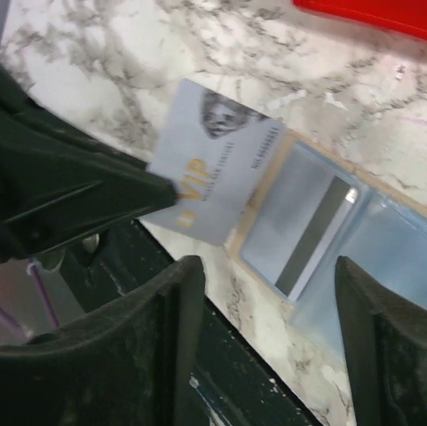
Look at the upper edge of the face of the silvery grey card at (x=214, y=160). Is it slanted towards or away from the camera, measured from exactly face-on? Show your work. Normal (right, down, forward): [-0.13, 0.57, -0.81]
Result: towards
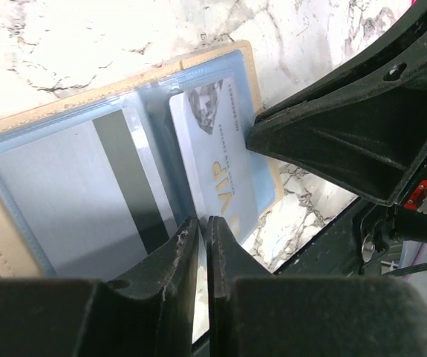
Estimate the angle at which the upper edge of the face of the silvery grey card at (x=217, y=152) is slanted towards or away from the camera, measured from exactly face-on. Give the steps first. Normal (right, down, forward): [0.71, 0.06, -0.70]
Result: towards by 1 degree
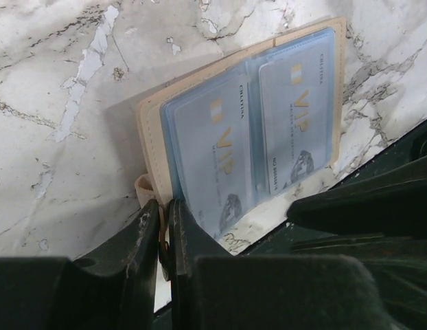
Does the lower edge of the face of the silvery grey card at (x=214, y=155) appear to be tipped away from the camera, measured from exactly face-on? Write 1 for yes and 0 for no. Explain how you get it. Normal (right, down, forward): [0.69, 0.26, -0.68]
Result: 1
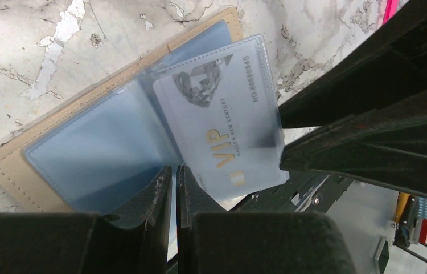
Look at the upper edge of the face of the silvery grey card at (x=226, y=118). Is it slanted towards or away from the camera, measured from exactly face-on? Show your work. Normal (right, down, forward): [0.07, 0.46, -0.88]
Result: towards
